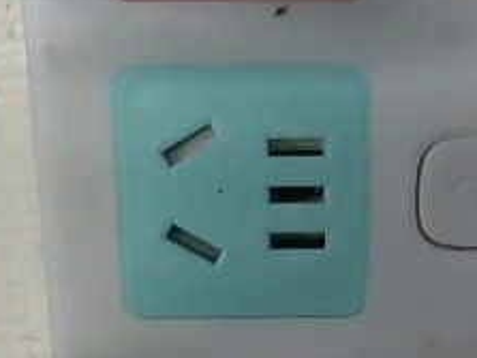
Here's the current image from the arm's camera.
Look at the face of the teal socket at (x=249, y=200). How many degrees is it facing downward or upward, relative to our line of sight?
Downward by 7°

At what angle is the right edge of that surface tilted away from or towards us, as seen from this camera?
Towards us by 6°

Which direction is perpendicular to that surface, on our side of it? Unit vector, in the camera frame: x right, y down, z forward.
(-0.12, 0.09, -0.99)

